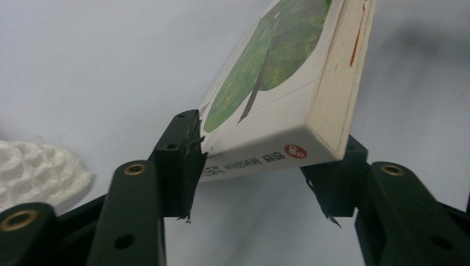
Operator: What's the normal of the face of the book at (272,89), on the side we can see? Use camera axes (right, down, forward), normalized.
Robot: x=-0.73, y=-0.57, z=-0.39
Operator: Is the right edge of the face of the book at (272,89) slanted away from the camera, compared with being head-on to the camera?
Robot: nope
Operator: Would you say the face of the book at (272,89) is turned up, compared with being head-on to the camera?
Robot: yep
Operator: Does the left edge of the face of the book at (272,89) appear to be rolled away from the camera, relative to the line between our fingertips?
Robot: yep
